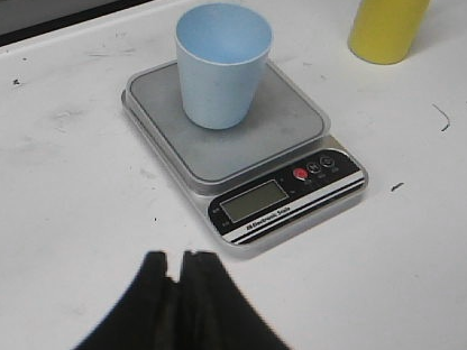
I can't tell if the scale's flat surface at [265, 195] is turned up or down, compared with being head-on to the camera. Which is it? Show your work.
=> Normal (right, down, forward): (0.17, -0.55, -0.82)
Result: up
